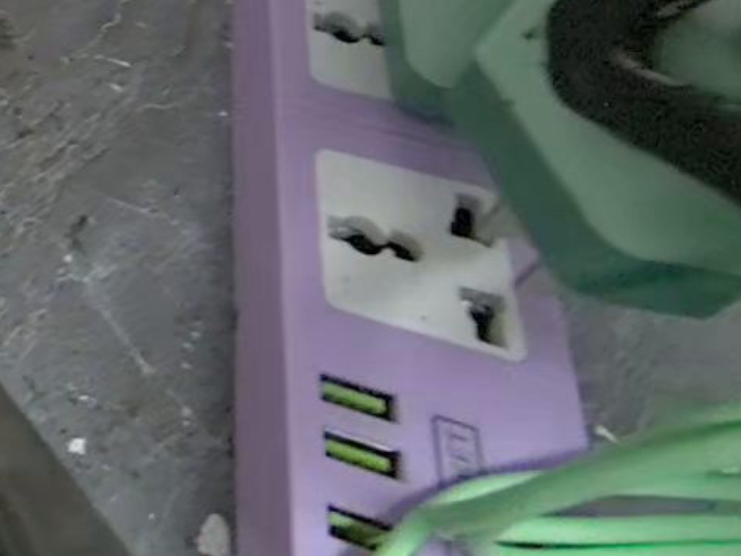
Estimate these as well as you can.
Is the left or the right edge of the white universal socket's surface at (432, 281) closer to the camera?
the left edge
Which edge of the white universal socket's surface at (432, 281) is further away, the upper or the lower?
the upper edge
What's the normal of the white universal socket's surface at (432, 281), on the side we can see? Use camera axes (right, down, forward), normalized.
[0.37, -0.43, -0.82]
